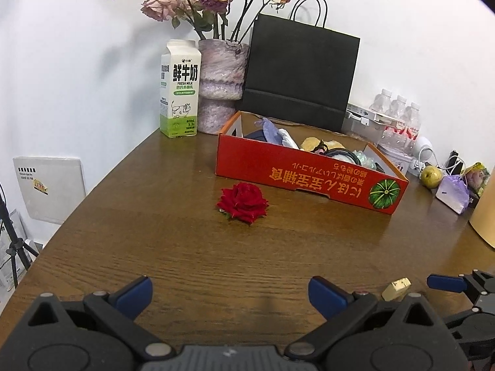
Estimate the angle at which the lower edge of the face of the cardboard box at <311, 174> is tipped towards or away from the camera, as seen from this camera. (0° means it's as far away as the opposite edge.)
26° away from the camera
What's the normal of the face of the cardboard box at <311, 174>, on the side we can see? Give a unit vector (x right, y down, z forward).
[-0.12, 0.48, -0.87]
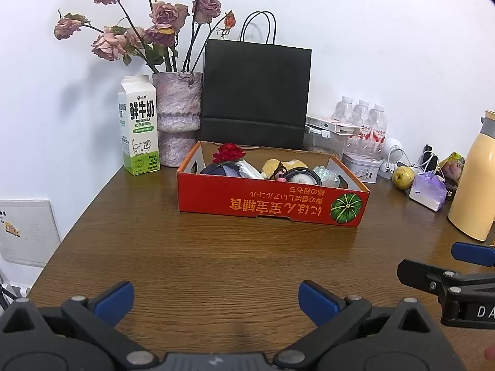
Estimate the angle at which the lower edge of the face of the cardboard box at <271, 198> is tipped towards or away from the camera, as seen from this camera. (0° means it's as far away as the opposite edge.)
28° away from the camera
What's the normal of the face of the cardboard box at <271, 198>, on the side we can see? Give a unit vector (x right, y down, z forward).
[0.01, 0.42, -0.91]
